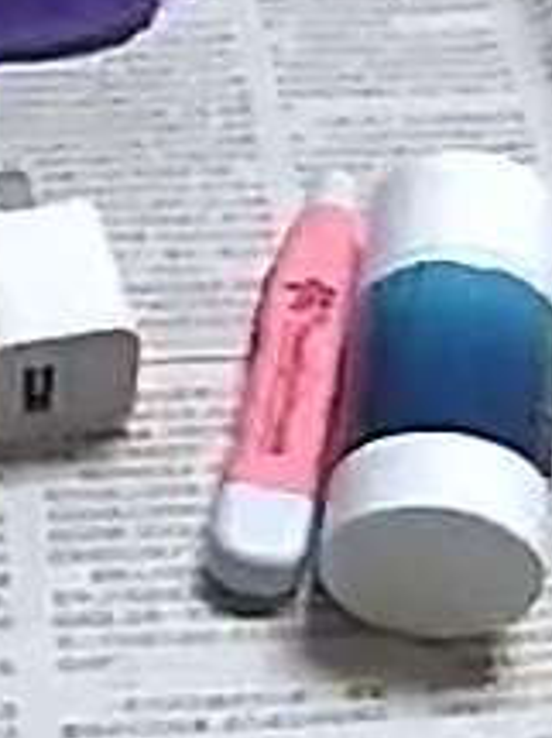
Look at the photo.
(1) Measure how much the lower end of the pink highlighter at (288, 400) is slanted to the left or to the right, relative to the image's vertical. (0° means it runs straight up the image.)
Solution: 11 degrees left
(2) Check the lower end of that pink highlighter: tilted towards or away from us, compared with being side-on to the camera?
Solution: towards
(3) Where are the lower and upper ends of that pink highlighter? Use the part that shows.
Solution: (245, 610) and (327, 189)
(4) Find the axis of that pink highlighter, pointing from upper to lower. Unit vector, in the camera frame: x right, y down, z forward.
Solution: x=-0.15, y=0.77, z=-0.62
